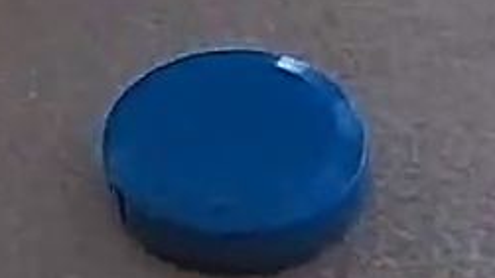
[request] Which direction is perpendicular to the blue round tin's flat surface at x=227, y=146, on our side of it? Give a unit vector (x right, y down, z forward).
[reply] x=-0.03, y=-0.69, z=-0.73
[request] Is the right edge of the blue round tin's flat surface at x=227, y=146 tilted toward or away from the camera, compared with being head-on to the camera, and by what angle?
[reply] toward by 4°
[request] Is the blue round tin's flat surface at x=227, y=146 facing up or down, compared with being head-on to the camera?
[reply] up
